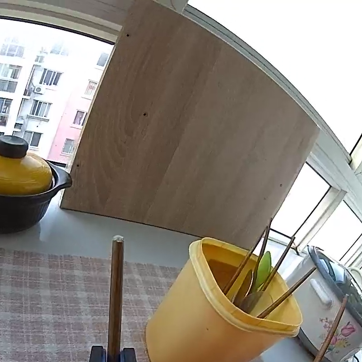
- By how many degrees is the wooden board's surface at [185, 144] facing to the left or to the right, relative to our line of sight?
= 30 deg right.
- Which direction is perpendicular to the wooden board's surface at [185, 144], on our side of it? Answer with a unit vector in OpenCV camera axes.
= [0.47, 0.38, -0.80]
